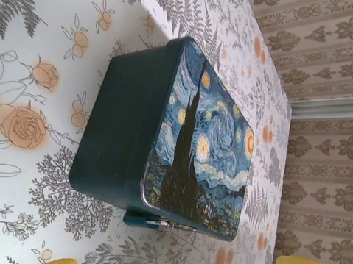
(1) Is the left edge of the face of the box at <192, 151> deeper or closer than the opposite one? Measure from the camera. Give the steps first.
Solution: Normal (right, down, forward): (0.83, -0.01, -0.55)
Result: closer
